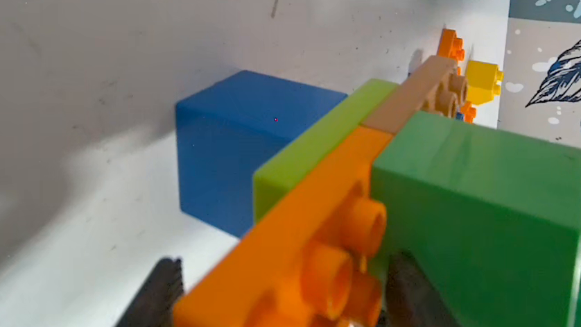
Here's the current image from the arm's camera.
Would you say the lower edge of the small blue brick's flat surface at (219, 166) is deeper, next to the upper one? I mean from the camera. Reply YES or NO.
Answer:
YES
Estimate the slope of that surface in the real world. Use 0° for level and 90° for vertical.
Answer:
79 degrees
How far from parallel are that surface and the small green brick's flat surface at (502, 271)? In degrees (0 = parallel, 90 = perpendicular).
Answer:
6 degrees
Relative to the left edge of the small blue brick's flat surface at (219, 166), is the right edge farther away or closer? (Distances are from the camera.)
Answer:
closer
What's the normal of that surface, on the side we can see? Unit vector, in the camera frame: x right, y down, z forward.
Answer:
(-0.36, 0.49, -0.79)
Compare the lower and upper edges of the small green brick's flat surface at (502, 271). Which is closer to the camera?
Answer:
upper
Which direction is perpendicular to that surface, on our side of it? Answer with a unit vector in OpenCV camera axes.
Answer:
(-0.44, 0.41, -0.80)
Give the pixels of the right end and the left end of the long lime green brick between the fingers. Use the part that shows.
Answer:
(391, 78) and (244, 207)
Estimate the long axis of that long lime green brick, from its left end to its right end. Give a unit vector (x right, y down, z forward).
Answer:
(0.58, -0.45, 0.68)
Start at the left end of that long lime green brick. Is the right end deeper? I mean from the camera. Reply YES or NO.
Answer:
YES
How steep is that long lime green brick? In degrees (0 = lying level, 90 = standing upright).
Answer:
4 degrees
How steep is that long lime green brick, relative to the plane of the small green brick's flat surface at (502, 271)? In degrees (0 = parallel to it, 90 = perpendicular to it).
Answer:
79 degrees
